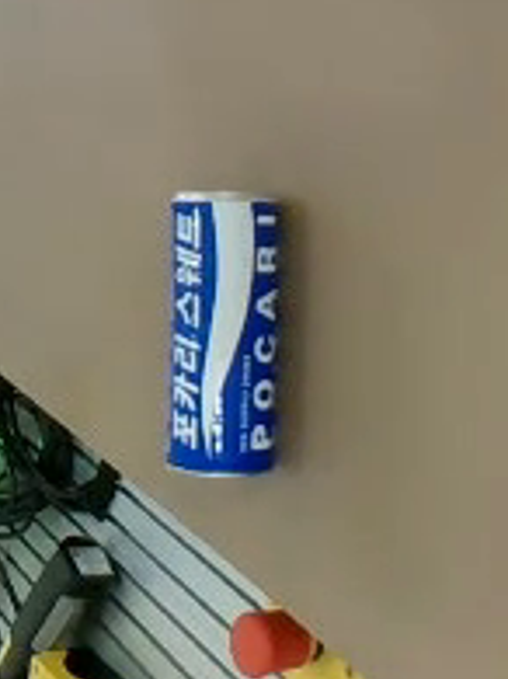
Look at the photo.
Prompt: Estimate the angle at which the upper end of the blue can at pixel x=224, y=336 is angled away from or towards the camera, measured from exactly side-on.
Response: 4° towards the camera

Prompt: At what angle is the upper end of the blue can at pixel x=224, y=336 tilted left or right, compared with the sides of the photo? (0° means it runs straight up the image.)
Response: 1° right

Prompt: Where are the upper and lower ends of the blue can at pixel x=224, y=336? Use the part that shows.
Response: x=224, y=196 and x=221, y=475

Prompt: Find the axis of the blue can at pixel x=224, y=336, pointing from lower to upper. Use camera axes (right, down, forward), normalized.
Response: [0.01, -1.00, -0.08]

